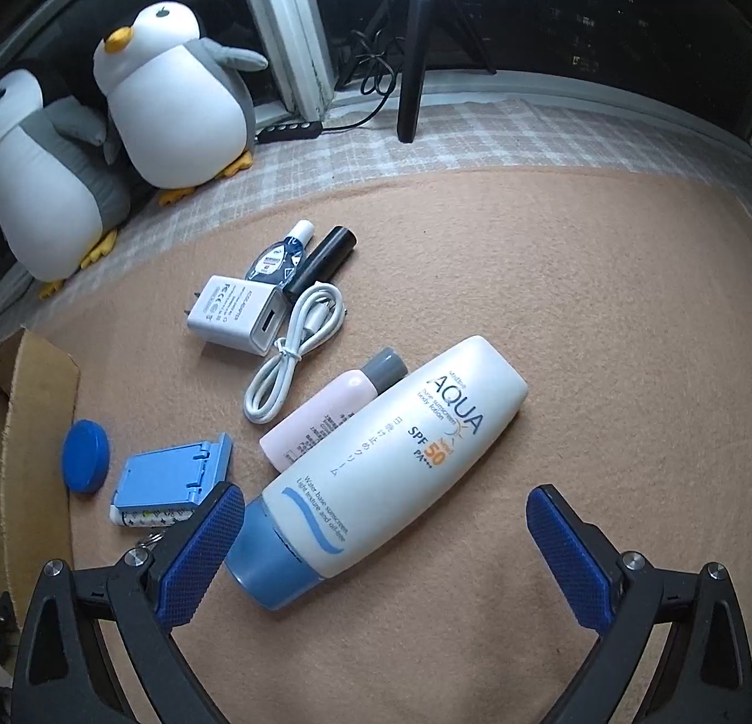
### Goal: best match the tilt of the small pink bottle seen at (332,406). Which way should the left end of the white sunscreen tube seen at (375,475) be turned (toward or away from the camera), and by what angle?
0°

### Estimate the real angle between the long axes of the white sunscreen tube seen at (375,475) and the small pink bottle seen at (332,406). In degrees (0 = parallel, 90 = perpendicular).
2°

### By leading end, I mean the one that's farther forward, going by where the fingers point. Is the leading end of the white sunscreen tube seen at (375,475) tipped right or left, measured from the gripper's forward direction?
Right

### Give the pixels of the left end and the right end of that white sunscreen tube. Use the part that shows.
(239,582) and (505,359)

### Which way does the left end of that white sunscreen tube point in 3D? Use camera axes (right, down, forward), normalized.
[-0.76, 0.60, -0.23]

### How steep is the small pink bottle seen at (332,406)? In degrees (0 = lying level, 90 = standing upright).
4°

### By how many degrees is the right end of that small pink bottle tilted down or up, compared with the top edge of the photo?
37° up

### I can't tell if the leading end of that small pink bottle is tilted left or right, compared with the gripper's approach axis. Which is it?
Right

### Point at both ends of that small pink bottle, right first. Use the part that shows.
(399,356) and (266,456)

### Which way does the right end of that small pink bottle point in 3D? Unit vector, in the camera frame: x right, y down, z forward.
[0.79, -0.58, 0.22]

